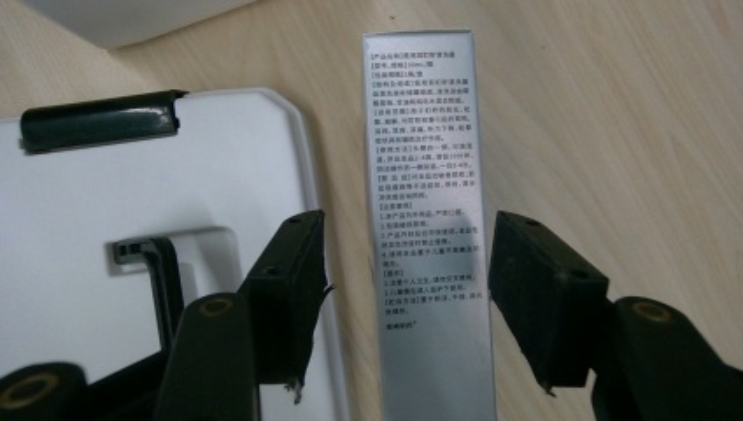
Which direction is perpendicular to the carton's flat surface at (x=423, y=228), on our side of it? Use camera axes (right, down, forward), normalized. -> [0.05, -0.02, -1.00]
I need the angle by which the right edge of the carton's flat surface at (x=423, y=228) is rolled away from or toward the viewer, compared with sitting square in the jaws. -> 3° away from the viewer.
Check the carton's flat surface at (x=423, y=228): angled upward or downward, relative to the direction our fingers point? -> Upward.
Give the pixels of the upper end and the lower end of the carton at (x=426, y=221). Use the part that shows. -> (x=420, y=28) and (x=432, y=420)
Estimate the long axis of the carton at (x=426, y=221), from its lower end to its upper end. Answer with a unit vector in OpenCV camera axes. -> [-0.03, -1.00, 0.02]
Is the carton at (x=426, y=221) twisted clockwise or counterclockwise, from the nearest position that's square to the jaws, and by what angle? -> 2° counterclockwise.
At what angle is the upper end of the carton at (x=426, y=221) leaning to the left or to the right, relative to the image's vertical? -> 2° to the left.
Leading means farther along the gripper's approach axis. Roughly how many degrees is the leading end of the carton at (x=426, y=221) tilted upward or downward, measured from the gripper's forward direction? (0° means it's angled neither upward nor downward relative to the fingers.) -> 71° upward.
